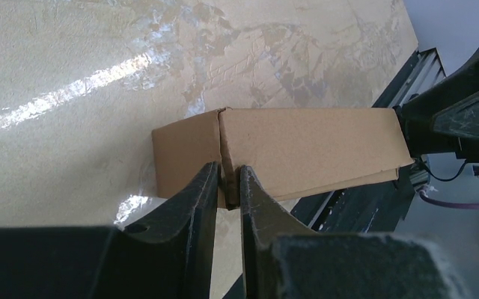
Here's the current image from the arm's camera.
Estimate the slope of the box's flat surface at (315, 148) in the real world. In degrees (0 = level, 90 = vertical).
5°
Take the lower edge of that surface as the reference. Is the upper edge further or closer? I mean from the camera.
further
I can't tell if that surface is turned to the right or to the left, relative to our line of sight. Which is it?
right
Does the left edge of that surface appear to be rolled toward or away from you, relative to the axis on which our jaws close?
toward
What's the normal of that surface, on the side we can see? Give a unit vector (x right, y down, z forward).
(0.55, -0.15, -0.82)
